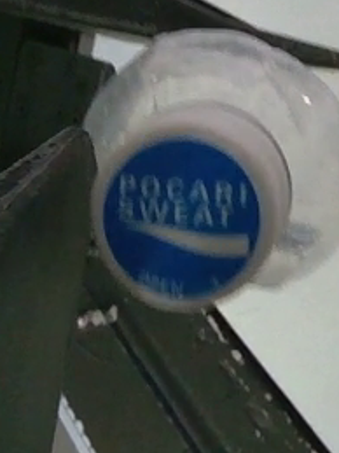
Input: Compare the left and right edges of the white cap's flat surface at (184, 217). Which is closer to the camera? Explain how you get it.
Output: Normal (right, down, forward): x=-0.19, y=0.17, z=-0.97
Result: The right edge.
